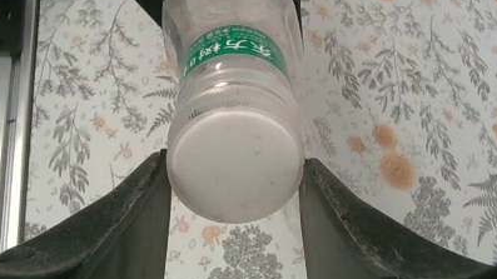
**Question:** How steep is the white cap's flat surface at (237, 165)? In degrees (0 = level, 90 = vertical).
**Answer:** 51°

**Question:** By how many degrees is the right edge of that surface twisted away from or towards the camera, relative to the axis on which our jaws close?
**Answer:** 1° away

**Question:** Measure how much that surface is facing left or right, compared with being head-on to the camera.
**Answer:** 0°

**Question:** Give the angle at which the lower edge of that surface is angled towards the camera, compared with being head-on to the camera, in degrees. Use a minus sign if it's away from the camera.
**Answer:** -29

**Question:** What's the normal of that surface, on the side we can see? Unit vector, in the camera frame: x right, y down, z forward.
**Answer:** (0.02, 0.44, -0.90)

